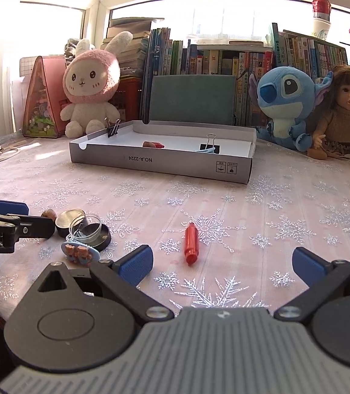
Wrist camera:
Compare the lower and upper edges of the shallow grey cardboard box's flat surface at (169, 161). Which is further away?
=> lower
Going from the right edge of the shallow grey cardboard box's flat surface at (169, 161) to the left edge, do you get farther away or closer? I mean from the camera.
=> farther away
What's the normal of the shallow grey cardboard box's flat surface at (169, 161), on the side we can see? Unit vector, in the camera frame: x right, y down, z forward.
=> x=-0.34, y=0.46, z=-0.82
